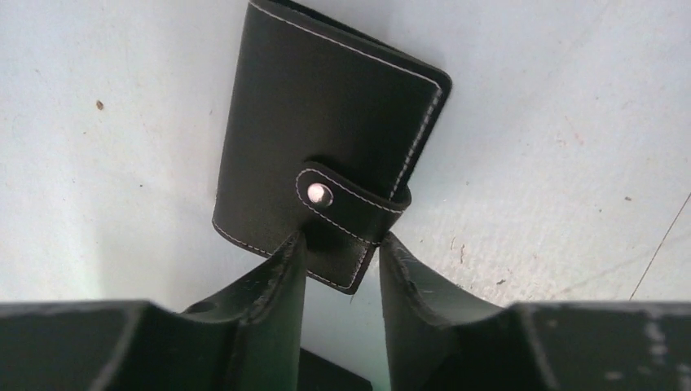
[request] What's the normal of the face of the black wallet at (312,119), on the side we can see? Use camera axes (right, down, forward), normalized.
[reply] x=-0.30, y=0.40, z=-0.87
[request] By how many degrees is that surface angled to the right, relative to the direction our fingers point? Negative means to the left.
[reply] -19
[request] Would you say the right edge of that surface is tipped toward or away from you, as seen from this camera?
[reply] toward
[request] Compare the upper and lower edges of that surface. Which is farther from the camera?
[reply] lower
